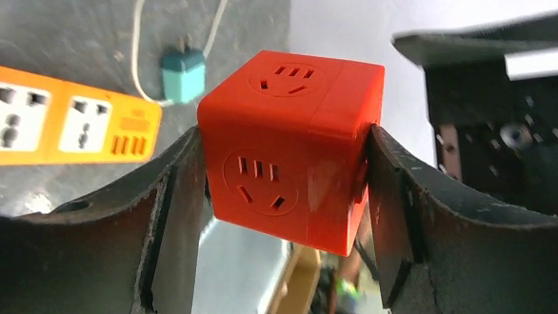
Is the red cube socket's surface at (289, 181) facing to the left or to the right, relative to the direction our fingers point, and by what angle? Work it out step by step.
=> Normal (right, down, forward): x=-0.33, y=0.58, z=-0.75
Fingers: x=0.02, y=-0.87, z=0.49
Result: to the left by 19 degrees
